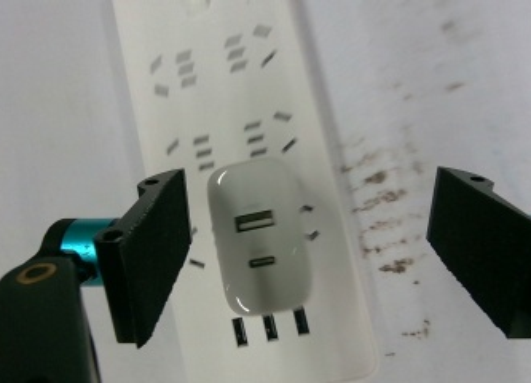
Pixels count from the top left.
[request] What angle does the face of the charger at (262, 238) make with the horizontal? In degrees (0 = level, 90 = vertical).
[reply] 4°
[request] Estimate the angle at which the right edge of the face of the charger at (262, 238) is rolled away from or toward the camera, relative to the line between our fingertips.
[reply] 6° toward the camera
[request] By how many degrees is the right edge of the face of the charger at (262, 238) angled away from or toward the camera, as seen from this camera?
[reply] 7° toward the camera
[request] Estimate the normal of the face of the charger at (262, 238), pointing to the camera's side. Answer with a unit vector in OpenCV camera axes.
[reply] (-0.12, -0.11, -0.99)
